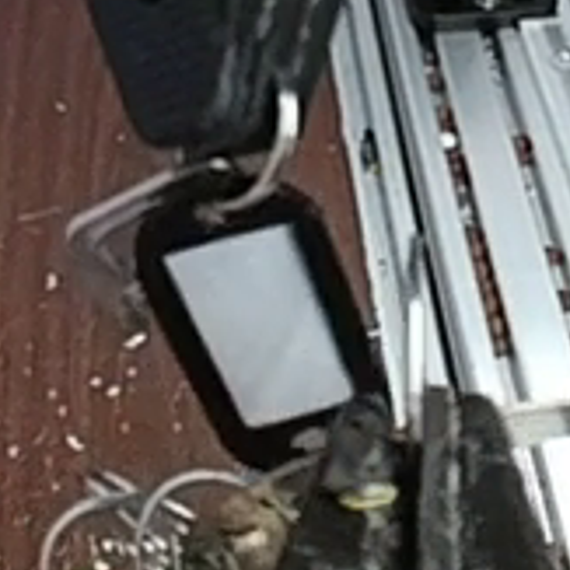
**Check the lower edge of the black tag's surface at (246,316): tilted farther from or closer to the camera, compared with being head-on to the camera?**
Farther

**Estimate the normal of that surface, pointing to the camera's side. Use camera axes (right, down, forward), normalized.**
(0.01, 0.52, -0.85)

